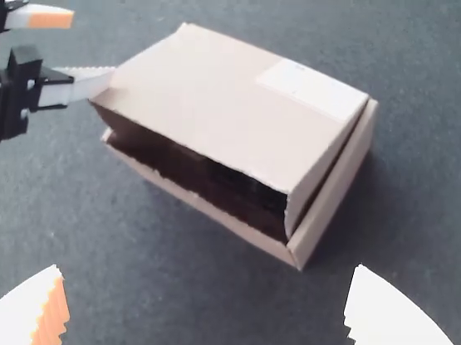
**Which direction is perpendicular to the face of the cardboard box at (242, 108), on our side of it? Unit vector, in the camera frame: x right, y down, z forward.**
(-0.01, -0.60, -0.80)

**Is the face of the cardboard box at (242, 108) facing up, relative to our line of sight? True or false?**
True.

